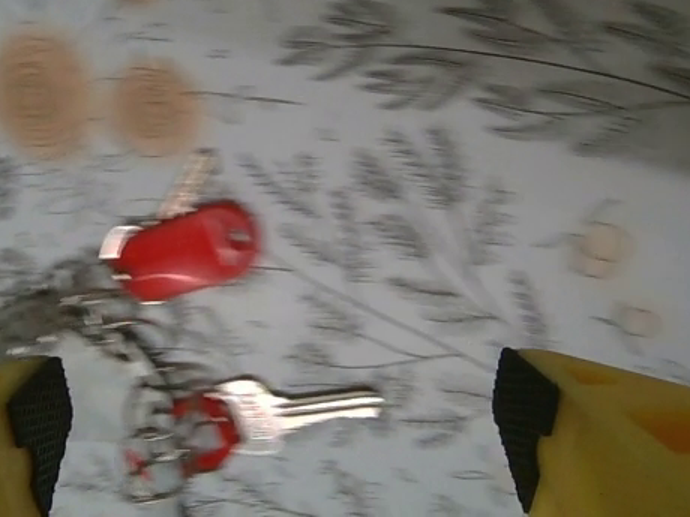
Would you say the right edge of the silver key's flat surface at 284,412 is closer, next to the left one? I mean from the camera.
Yes.
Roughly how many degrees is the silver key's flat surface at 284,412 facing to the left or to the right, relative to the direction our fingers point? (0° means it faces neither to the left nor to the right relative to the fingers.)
22 deg to the left.
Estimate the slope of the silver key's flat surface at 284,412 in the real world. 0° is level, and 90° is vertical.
0 deg.
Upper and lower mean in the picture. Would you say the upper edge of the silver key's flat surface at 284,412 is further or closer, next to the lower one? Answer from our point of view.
Closer.
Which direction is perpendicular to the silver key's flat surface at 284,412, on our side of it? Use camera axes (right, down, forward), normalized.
(-0.25, 0.37, -0.90)
